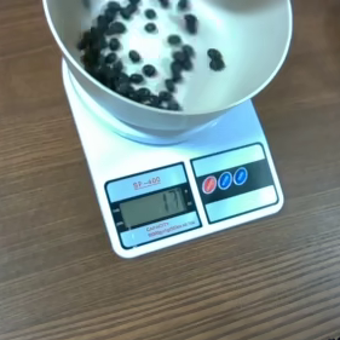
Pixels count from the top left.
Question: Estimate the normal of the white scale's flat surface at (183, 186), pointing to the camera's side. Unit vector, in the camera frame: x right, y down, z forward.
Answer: x=0.23, y=-0.22, z=-0.95

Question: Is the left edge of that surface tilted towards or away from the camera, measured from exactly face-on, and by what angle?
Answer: 16° towards.

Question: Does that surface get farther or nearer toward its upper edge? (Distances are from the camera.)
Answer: Farther.

